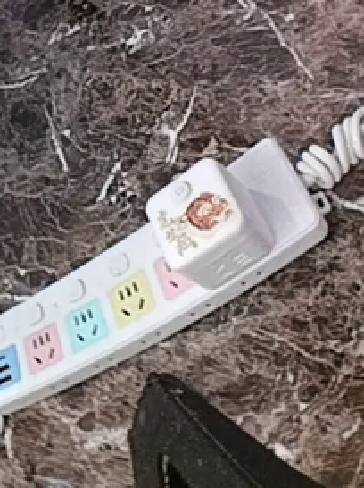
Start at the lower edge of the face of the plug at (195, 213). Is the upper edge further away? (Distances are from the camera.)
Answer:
yes
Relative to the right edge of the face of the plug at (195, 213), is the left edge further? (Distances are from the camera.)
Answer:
yes
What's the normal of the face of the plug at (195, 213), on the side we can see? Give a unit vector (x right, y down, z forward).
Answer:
[-0.45, -0.29, -0.84]
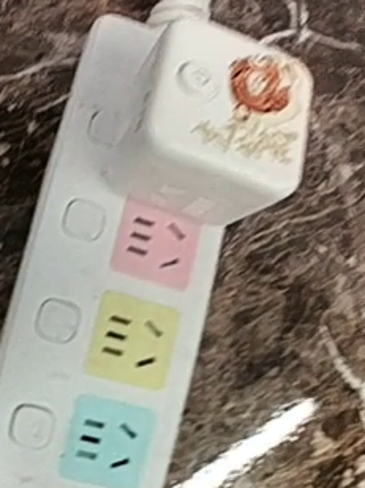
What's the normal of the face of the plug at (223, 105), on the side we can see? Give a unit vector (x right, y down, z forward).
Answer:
[0.36, -0.18, -0.92]
